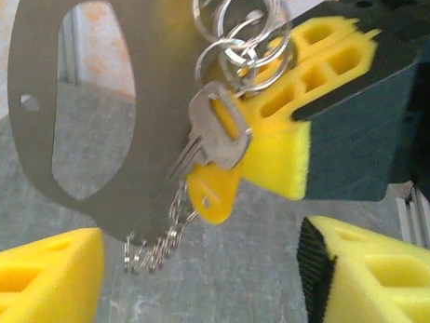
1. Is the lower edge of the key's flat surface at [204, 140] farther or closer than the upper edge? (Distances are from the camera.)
farther
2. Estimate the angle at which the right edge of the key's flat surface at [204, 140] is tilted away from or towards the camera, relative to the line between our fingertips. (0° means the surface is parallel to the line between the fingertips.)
54 degrees towards
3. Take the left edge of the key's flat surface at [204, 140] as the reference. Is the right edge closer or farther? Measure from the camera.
closer
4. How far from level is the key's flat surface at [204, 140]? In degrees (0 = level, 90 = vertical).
89 degrees
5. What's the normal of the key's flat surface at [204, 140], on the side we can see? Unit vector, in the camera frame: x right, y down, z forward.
x=-0.79, y=0.32, z=-0.52
